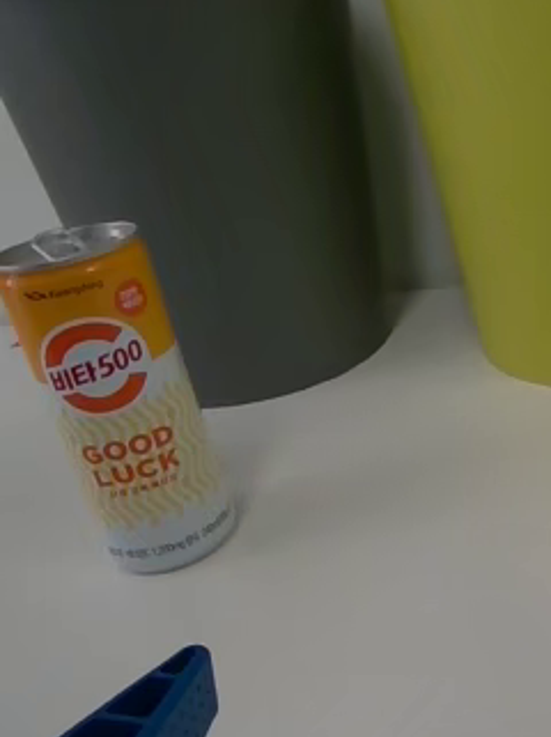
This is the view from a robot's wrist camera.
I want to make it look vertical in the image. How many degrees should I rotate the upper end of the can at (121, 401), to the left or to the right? Turn it 20 degrees right
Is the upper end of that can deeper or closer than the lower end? Closer
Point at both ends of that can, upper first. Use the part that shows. (58, 228) and (182, 565)
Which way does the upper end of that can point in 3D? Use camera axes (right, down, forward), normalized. x=-0.24, y=-0.90, z=-0.36
